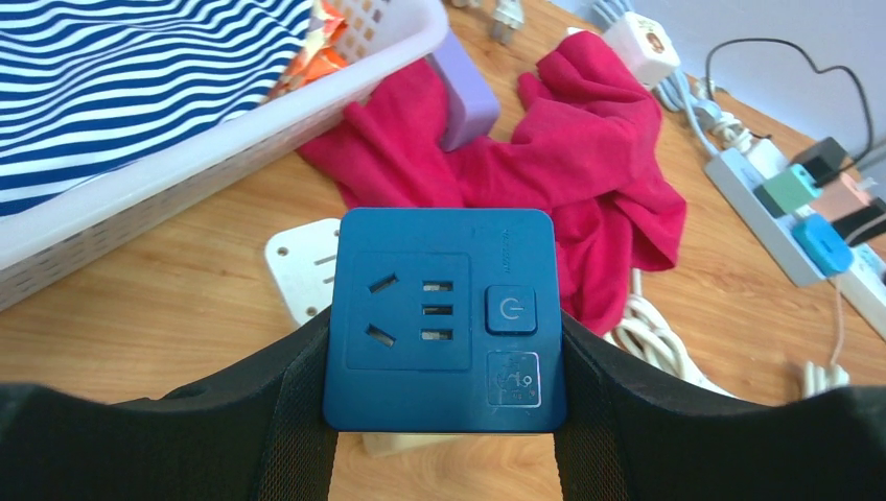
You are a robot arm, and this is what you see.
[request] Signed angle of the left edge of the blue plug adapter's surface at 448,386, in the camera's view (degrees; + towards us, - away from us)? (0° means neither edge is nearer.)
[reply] 0
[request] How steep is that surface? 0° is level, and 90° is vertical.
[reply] 24 degrees
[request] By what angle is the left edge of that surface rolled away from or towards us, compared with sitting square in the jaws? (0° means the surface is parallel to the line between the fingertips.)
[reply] 0 degrees
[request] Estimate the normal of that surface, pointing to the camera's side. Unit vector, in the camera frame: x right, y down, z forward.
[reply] [-0.02, -0.39, -0.92]
